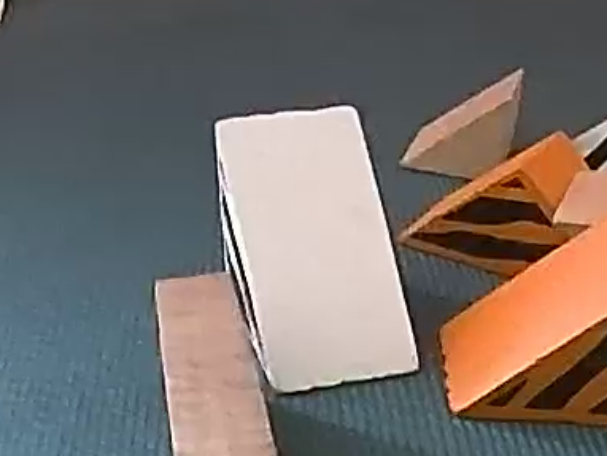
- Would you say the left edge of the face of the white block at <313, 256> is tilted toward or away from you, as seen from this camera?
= Toward me.
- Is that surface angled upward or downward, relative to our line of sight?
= Upward.
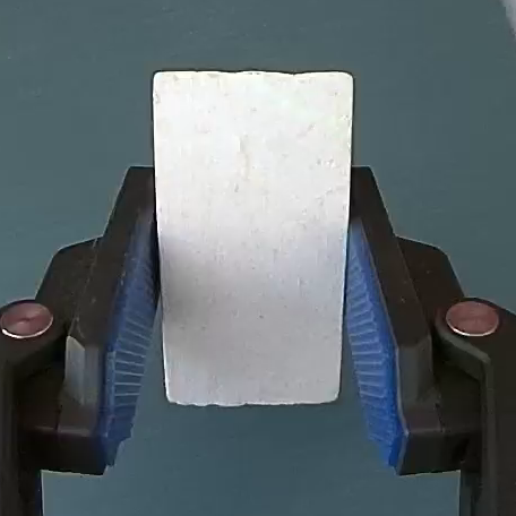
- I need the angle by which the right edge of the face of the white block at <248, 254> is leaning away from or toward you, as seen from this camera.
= 0°.
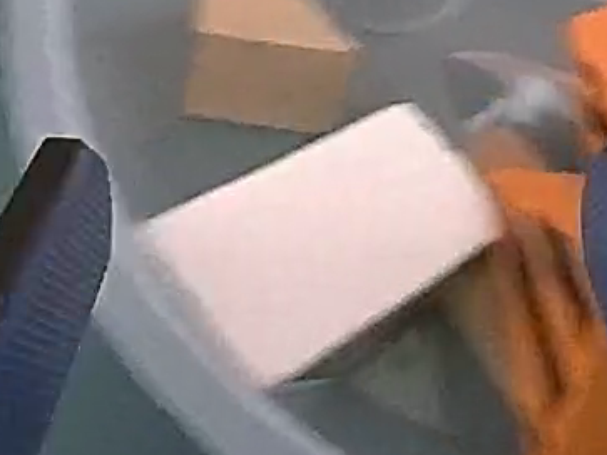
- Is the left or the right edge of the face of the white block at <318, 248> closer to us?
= The left edge.
